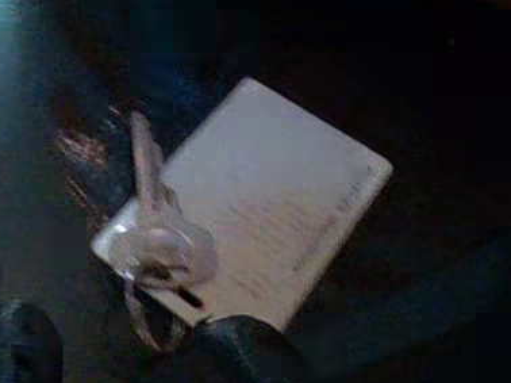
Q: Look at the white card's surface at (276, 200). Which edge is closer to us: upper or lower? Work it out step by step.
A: Normal (right, down, forward): [0.37, -0.51, -0.77]
Result: The lower edge
